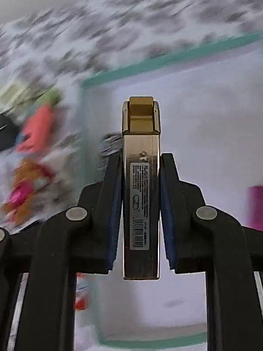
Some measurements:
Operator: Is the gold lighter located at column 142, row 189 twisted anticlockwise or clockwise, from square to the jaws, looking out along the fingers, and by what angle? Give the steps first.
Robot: Ends: upper column 142, row 97; lower column 141, row 279
Axis, lower to upper (right, down, forward): [0.01, -1.00, -0.05]
Fingers: [0.02, -0.54, 0.84]
Result: 0 degrees
